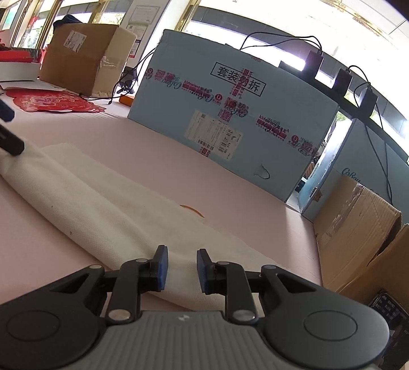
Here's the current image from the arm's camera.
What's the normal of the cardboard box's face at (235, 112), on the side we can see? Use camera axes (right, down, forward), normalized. [-0.26, 0.23, -0.94]
